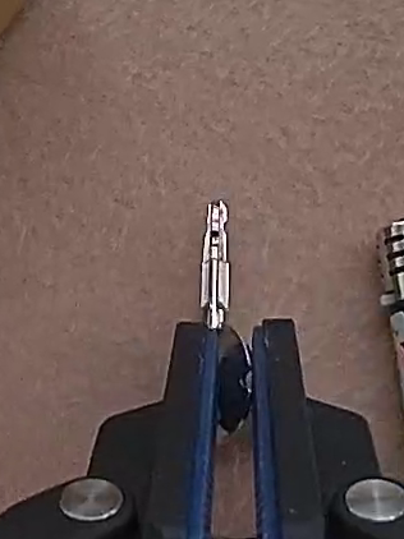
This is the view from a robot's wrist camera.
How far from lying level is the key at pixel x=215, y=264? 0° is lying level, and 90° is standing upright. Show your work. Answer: Ends: upper x=216, y=199; lower x=214, y=328
Axis, lower to upper (right, down, forward): (0.02, -0.93, 0.37)
Up: (-0.06, -0.28, -0.96)
Result: 5°
